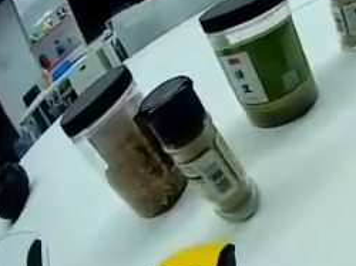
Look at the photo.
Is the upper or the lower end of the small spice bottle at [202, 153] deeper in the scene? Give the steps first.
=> Ends: lower [251, 215]; upper [158, 86]
Axis, upper to lower (right, down, forward): [0.54, 0.74, 0.40]
Result: Lower.
